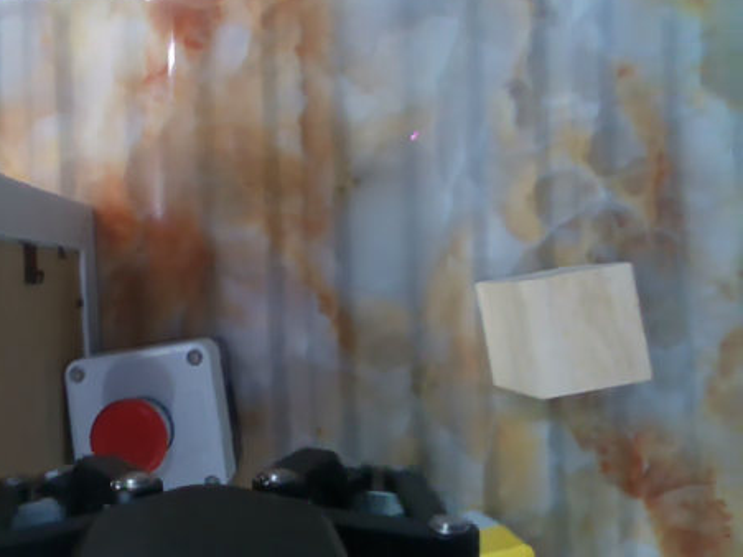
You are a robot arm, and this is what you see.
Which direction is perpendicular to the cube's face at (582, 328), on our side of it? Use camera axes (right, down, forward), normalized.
(0.25, 0.01, -0.97)
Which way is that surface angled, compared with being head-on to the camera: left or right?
Right.
